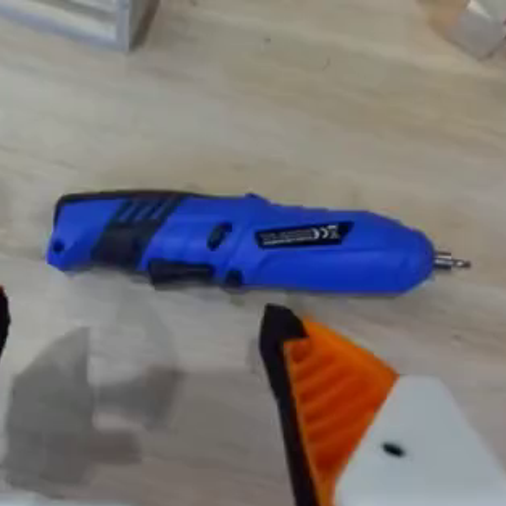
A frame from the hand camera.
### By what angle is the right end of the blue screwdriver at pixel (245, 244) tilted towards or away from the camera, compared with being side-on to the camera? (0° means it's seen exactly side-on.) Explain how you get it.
Ends: right (469, 265); left (49, 225)
Axis, left to right (right, down, forward): (0.99, 0.10, 0.13)
Result: 8 deg away

